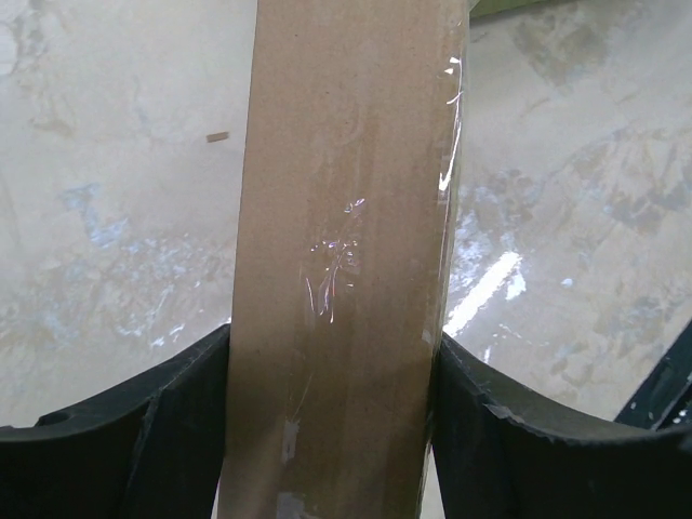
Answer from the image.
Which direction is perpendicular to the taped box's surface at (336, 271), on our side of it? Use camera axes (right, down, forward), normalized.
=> [-0.15, 0.01, -0.99]
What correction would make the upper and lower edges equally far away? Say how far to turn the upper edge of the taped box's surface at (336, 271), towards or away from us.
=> Turn it away from us by 2°.
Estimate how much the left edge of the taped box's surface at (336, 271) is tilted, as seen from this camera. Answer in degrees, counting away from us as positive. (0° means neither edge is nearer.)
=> 10
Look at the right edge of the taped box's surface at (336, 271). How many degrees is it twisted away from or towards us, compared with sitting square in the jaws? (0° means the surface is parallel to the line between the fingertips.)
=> Towards us by 8°.
